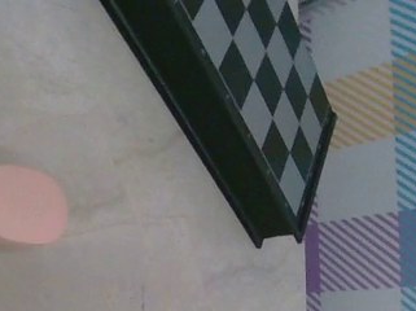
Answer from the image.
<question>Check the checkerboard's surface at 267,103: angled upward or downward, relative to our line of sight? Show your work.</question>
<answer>Normal (right, down, forward): [0.84, -0.21, -0.50]
Result: Up.</answer>
